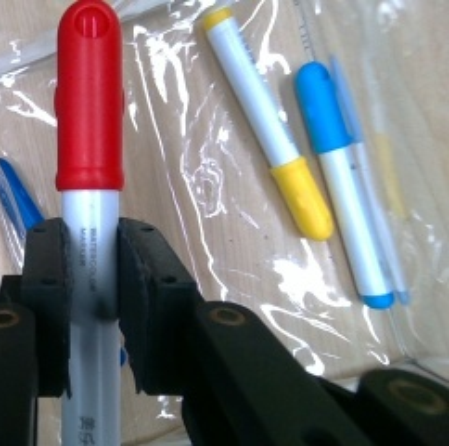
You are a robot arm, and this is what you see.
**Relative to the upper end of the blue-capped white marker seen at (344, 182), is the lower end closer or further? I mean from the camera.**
Further.

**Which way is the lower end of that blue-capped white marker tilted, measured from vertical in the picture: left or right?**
Right.

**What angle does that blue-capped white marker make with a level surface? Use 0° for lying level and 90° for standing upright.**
0 degrees.

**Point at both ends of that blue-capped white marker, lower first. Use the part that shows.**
(382, 308) and (307, 63)

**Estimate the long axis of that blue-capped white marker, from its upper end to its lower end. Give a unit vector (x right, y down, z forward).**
[0.28, 0.95, 0.17]

